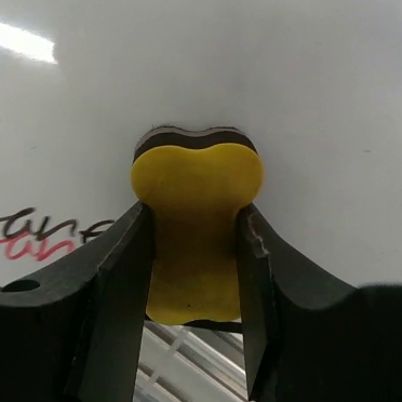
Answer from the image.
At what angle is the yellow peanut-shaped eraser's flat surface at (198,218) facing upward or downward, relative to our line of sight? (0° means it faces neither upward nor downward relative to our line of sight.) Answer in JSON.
{"direction": "down", "degrees": 36}
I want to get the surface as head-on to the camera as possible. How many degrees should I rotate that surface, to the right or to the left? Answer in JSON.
{"turn": "left", "degrees": 5}
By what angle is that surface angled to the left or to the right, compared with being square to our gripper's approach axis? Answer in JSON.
{"direction": "right", "degrees": 7}
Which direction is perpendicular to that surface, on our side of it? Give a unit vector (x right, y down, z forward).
[0.08, 0.55, -0.83]
